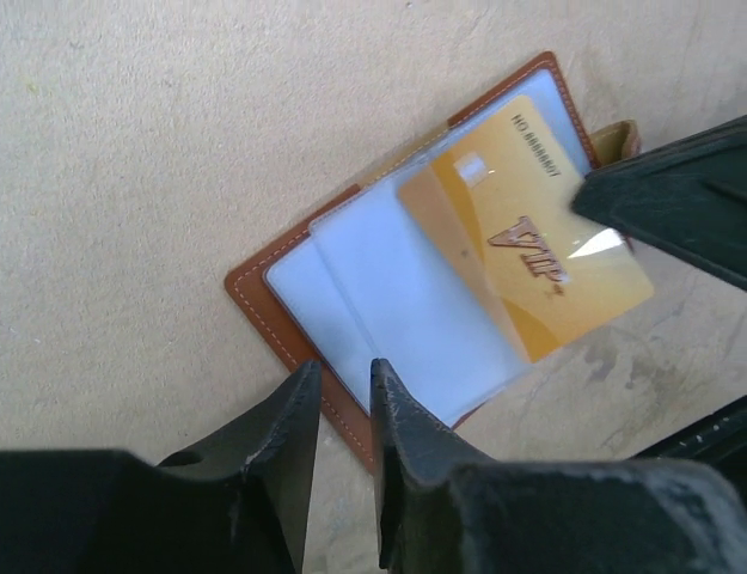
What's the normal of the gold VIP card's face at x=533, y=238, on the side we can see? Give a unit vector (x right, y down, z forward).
(-0.18, 0.21, -0.96)
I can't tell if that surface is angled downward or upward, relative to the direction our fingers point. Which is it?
up
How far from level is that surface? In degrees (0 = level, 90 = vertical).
34°
